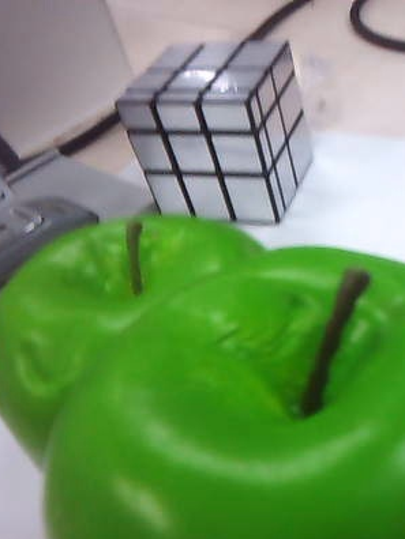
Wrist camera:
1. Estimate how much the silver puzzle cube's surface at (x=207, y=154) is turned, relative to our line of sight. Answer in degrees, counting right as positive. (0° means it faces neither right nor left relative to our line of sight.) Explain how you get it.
Normal (right, down, forward): x=-0.36, y=0.64, z=-0.68
Result: -25
